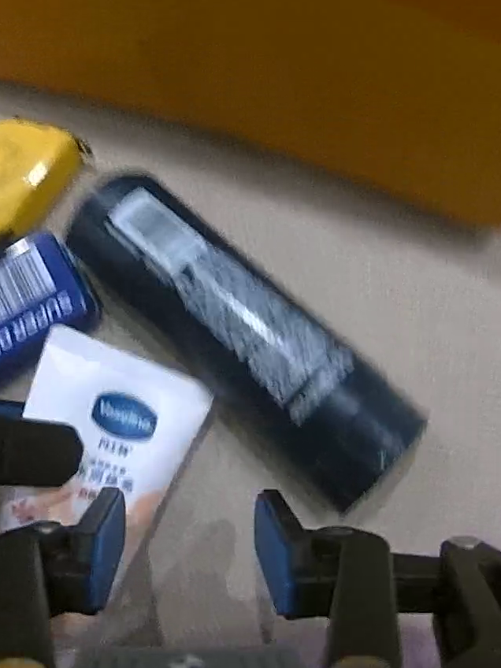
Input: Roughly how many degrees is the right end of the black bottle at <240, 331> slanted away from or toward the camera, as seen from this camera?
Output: Toward by 15°
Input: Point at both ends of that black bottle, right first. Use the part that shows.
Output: <388, 471> and <89, 195>
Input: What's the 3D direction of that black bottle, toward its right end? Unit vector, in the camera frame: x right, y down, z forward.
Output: x=0.72, y=0.66, z=-0.21
